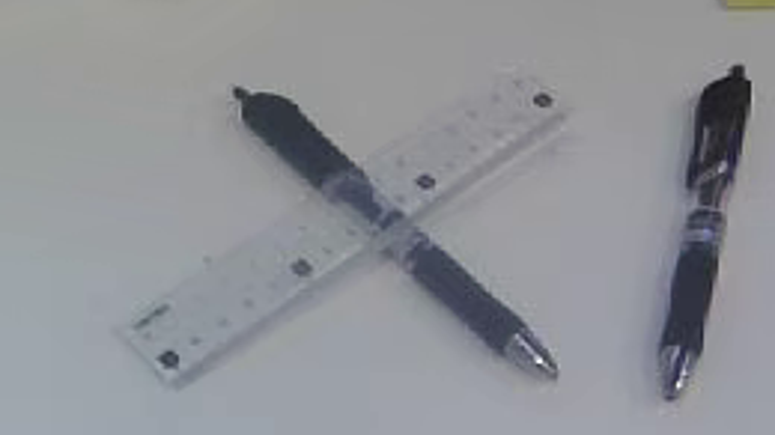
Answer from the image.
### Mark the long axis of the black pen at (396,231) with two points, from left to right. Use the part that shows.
(240,87) and (554,377)

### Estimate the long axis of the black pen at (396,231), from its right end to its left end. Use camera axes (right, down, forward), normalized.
[-0.65, -0.61, 0.46]

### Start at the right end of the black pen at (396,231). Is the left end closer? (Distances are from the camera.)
nope

